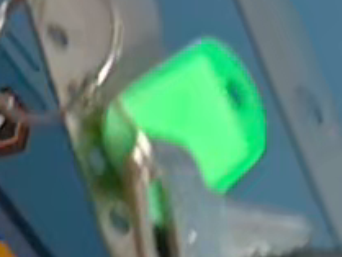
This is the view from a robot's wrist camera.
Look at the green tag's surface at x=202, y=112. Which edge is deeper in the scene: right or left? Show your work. Normal (right, down, forward): [0.77, -0.36, -0.52]
Result: Right.
